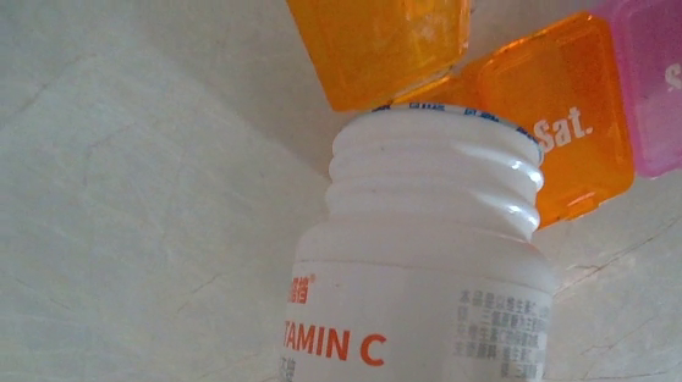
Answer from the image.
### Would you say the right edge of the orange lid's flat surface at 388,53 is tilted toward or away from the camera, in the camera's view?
away

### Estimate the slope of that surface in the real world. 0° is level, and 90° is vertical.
51°

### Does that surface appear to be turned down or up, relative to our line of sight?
down

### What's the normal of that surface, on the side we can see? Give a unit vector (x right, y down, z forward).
[0.37, 0.80, -0.46]

